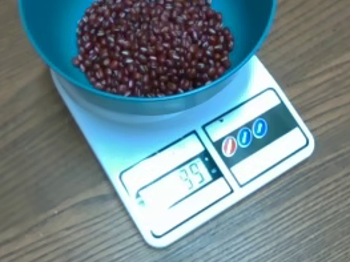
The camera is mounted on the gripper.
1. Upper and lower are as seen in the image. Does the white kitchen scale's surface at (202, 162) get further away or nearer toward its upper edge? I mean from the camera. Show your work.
Normal (right, down, forward): x=0.05, y=-0.27, z=-0.96
Result: Further away.
